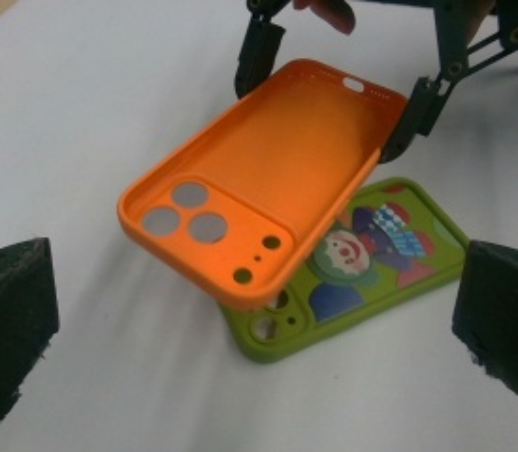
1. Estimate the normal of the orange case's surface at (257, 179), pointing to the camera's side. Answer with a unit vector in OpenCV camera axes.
x=0.11, y=-0.61, z=-0.79
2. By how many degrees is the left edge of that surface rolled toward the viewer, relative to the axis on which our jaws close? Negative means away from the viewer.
2
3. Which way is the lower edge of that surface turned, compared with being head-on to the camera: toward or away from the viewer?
Toward the viewer
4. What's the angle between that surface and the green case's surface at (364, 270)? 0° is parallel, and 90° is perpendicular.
2°
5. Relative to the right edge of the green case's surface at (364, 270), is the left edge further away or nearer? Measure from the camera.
Nearer
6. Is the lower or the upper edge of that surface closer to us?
The lower edge
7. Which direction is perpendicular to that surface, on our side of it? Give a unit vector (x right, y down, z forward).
x=0.09, y=-0.59, z=-0.81
